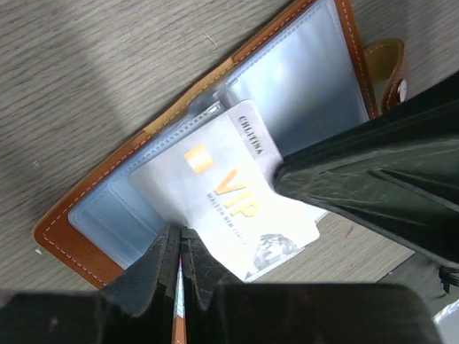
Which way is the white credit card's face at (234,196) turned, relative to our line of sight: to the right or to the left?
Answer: right
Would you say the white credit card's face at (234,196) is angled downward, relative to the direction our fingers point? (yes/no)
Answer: no
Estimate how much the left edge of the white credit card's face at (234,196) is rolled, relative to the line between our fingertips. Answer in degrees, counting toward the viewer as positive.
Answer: 16
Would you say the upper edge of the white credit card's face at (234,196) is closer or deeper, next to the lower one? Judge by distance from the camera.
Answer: closer
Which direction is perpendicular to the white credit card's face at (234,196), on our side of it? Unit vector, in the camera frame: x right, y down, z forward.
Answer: (0.39, 0.42, -0.82)
